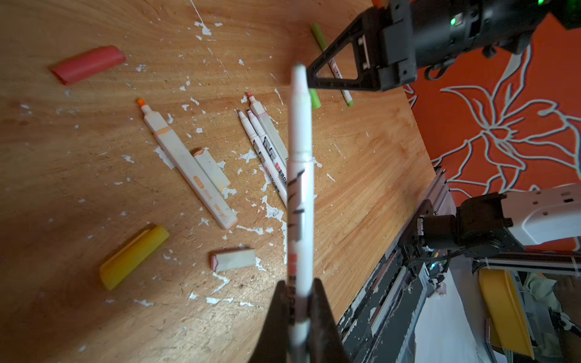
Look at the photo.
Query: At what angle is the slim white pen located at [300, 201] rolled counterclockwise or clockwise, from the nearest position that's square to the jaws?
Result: 1° CW
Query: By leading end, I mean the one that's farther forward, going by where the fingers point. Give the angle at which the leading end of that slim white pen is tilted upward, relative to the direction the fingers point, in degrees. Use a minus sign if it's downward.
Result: 63
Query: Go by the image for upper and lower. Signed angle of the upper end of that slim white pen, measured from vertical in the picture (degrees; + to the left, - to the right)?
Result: 0
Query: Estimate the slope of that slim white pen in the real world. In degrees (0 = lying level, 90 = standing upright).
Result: 13°
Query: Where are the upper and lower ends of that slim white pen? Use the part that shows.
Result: [301, 63] and [300, 362]
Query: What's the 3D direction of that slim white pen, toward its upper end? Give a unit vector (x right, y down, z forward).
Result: x=0.01, y=-1.00, z=-0.02
